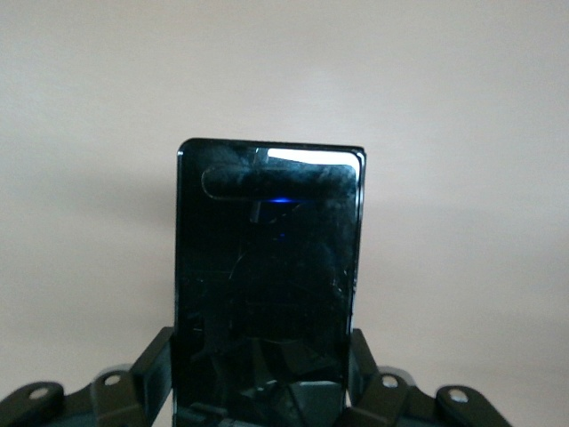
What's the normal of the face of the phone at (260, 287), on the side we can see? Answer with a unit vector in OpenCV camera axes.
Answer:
[0.00, 0.07, -1.00]
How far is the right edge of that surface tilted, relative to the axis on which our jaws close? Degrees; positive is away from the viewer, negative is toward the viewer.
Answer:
0
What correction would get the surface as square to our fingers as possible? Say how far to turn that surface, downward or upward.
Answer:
turn it down by 2 degrees
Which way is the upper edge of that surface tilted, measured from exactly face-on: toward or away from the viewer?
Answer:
toward
